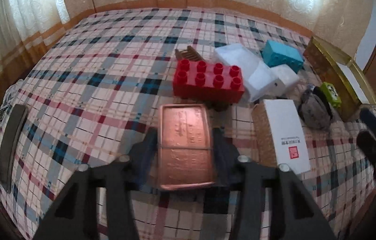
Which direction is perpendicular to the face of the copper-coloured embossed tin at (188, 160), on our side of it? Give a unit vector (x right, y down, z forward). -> [0.06, -0.44, -0.90]
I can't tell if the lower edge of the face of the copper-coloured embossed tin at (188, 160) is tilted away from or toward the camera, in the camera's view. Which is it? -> toward
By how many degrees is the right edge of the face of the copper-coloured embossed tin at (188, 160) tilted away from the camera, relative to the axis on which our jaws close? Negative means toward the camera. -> 1
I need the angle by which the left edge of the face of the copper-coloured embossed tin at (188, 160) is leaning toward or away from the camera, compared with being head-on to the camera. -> 4 degrees toward
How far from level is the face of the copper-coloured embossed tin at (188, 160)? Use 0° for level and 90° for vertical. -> 3 degrees
